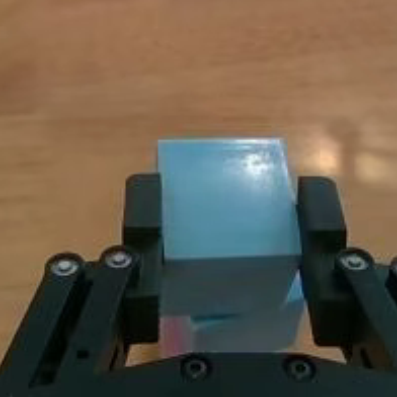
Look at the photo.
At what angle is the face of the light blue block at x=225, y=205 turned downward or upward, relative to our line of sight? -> 37° up.
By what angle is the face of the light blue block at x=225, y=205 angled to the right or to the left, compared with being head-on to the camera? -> 4° right.
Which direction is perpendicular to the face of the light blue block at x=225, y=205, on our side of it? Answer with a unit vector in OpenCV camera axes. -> (0.04, -0.60, -0.80)
